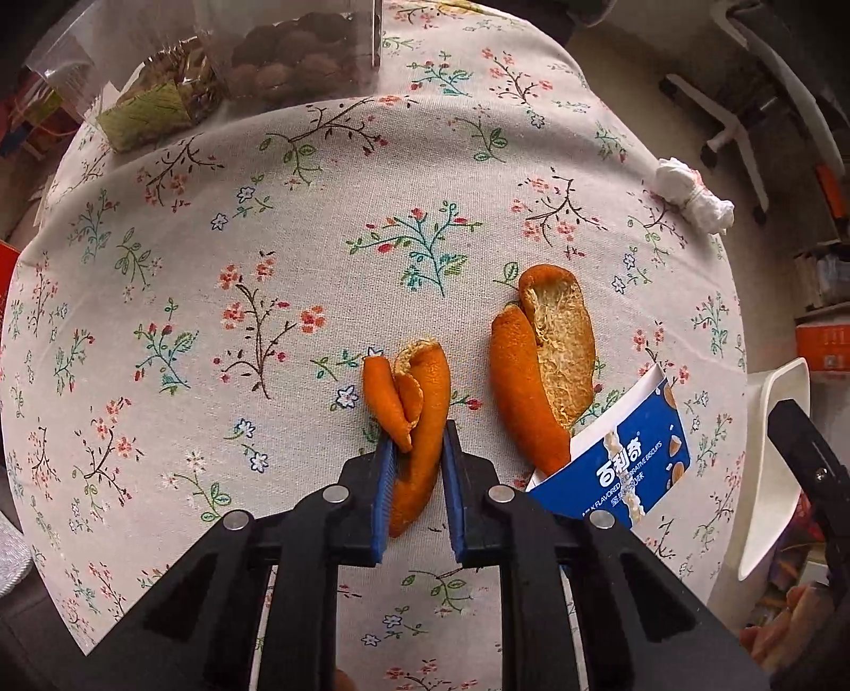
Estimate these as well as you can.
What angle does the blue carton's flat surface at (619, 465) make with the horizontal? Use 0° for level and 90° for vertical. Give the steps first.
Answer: Normal (right, down, forward): [0.14, -0.13, -0.98]
Up: [0.14, -0.12, -0.98]
Result: 1°
